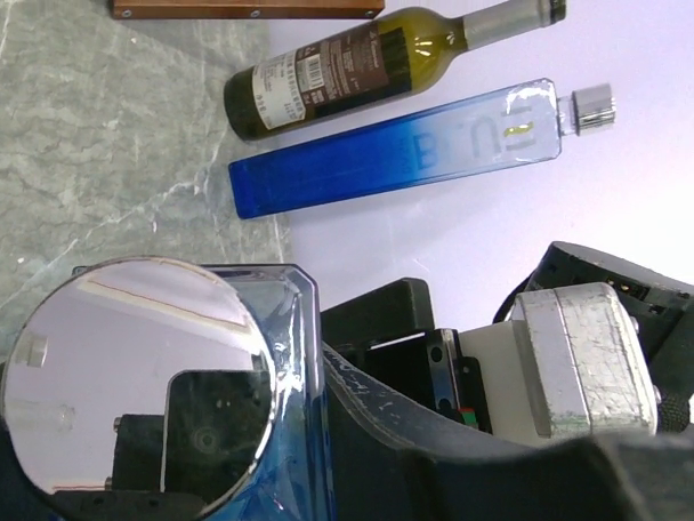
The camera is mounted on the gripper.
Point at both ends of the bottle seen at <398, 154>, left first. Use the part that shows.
<233, 194> and <614, 102>
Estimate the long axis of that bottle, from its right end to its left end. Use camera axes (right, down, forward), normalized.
x=-0.94, y=0.13, z=0.31
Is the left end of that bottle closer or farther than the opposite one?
Farther
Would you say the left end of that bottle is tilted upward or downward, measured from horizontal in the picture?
Downward
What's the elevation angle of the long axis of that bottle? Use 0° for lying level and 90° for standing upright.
89 degrees
